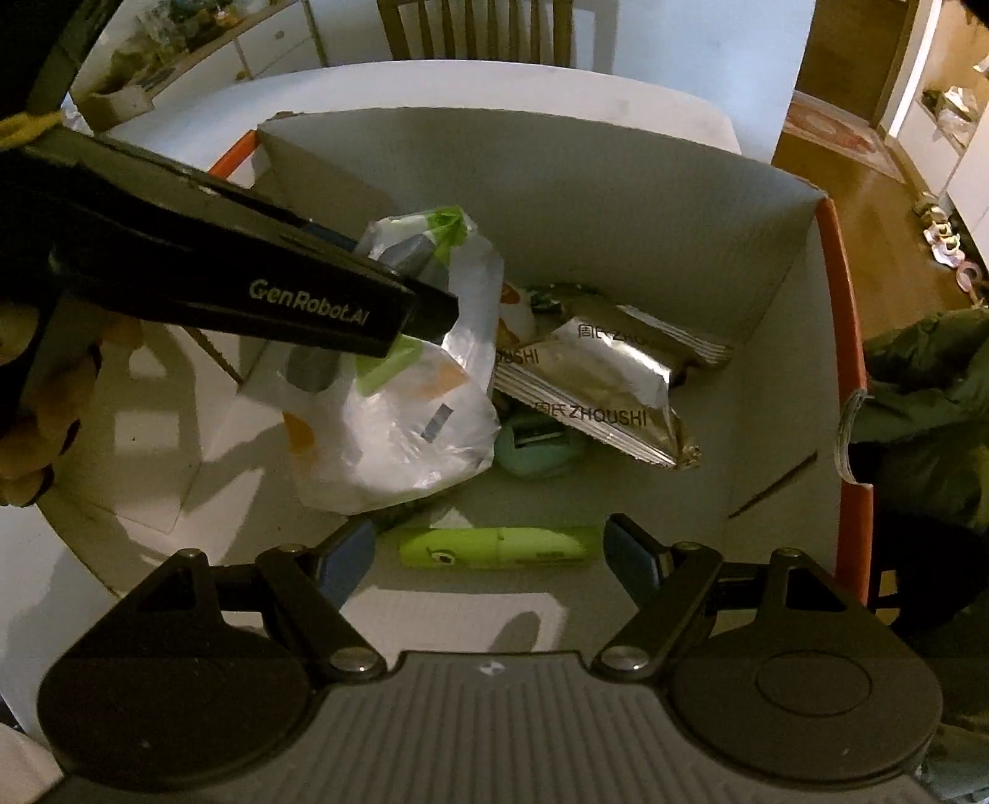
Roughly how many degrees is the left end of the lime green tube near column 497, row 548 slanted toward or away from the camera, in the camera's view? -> away by 6 deg
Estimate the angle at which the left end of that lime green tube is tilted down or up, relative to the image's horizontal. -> down by 2 deg
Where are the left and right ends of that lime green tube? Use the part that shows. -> column 392, row 548 and column 602, row 543
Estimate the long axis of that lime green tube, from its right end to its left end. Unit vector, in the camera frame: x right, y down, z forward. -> x=-0.99, y=0.06, z=0.09
